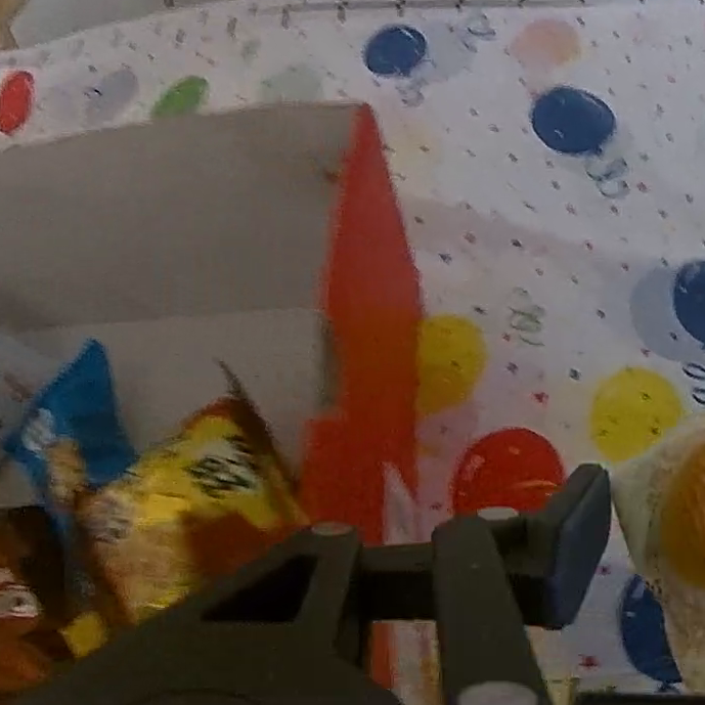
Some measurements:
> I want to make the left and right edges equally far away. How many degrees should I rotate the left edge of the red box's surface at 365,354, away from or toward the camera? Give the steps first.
Normal (right, down, forward): [0.96, -0.07, -0.29]
Result: Turn it 74° away from the camera
